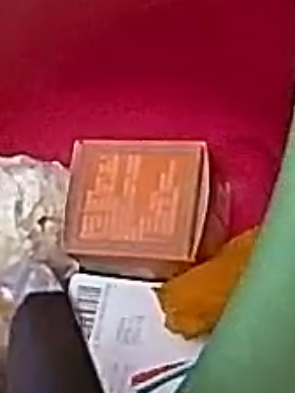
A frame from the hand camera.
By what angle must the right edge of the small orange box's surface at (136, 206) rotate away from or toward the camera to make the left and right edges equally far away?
turn it 16 degrees away from the camera
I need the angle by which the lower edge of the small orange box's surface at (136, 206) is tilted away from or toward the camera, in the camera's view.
15 degrees toward
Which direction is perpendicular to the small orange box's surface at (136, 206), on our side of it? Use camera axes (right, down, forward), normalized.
(-0.26, -0.25, -0.93)
